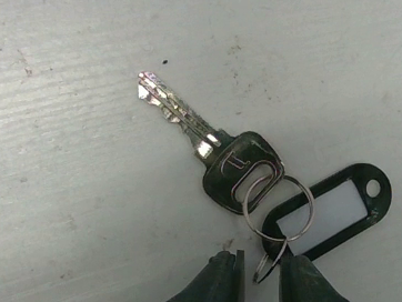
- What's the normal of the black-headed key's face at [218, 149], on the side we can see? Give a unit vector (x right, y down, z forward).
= [0.07, -0.02, -1.00]
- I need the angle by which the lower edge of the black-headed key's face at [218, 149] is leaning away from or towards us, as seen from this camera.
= 1° towards
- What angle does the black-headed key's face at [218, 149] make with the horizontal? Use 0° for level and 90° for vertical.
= 3°
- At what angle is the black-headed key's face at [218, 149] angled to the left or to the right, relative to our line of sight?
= 6° right
